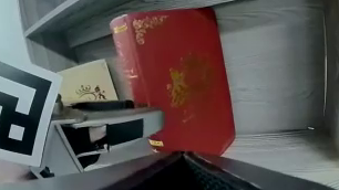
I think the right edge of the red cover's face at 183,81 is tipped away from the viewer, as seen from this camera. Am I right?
Yes

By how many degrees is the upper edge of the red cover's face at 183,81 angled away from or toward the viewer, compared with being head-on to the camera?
Toward by 3°

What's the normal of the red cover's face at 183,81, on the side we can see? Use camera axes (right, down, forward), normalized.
x=0.63, y=0.10, z=-0.77

